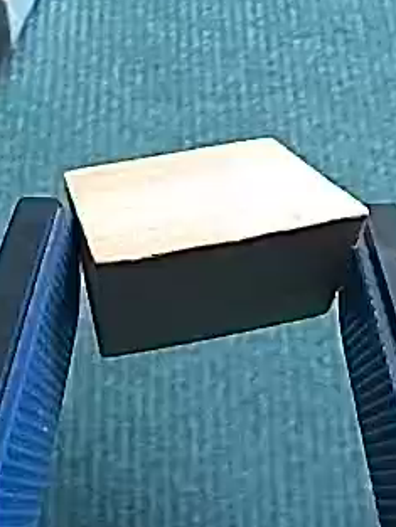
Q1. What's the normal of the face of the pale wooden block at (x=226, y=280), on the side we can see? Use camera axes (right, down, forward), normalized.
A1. (0.20, 0.69, -0.69)

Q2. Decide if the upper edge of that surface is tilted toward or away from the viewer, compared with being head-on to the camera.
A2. toward the viewer

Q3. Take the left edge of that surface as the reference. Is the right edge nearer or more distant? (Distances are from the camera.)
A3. more distant

